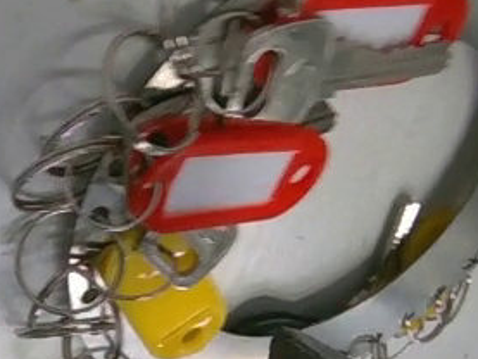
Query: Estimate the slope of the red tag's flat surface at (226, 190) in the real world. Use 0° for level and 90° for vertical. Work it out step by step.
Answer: Normal (right, down, forward): (0.53, 0.58, -0.62)
Up: (0.54, 0.56, -0.63)
Result: 1 degree.
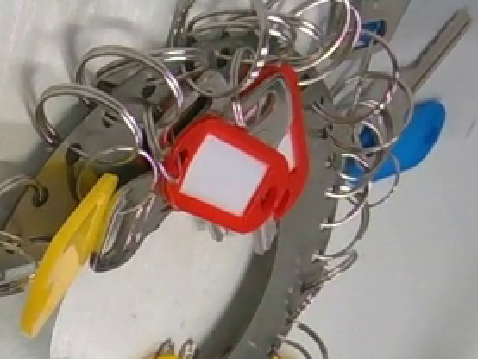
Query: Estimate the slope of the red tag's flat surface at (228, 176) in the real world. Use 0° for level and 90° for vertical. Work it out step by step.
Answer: Normal (right, down, forward): (0.72, 0.39, -0.58)
Up: (0.75, 0.39, -0.54)
Result: 3 degrees.
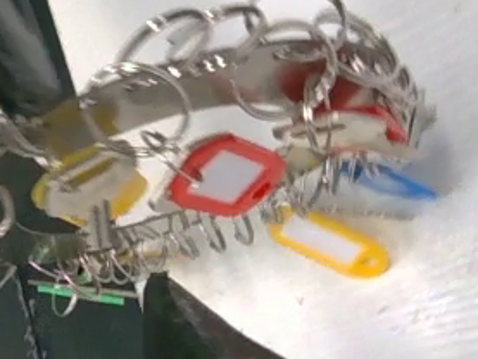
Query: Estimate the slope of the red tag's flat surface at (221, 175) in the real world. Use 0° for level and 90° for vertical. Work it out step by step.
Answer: Normal (right, down, forward): (0.42, 0.61, -0.67)
Up: (-0.32, -0.18, -0.93)
Result: 68 degrees.
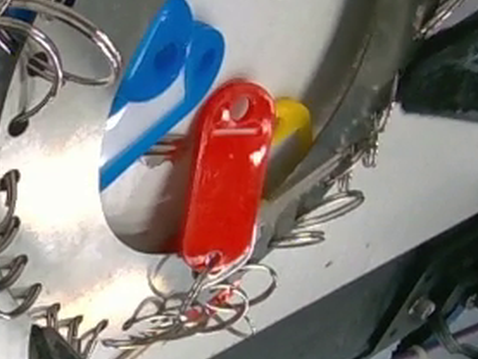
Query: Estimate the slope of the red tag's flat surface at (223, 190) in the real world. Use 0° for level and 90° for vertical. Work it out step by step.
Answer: Normal (right, down, forward): (0.63, 0.43, -0.65)
Up: (0.74, 0.52, -0.43)
Result: 15 degrees.
